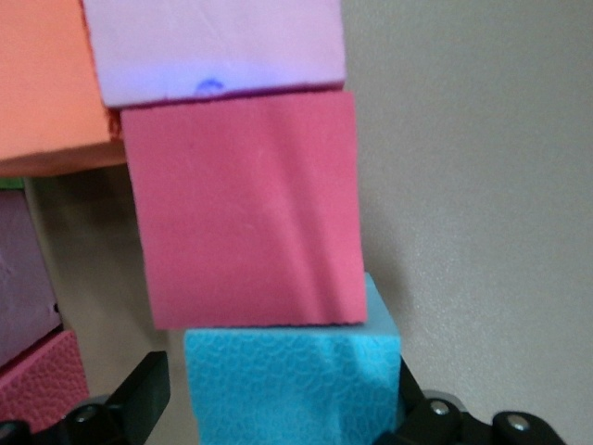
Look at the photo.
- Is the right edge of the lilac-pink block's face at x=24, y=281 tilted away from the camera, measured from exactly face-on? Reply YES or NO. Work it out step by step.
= Normal (right, down, forward): [0.98, -0.18, 0.01]
Result: YES
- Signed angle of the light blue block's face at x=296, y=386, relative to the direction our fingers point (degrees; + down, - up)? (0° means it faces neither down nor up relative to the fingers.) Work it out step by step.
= Normal (right, down, forward): [-0.04, 0.17, -0.98]
Fingers: [0.00, -0.11, 0.99]
Result: 3
